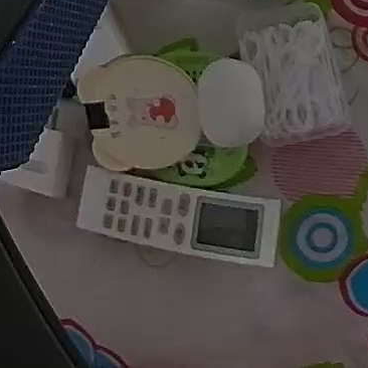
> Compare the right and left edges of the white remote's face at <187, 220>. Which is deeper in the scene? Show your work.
Normal (right, down, forward): x=-0.26, y=-0.11, z=-0.96
Result: Left.
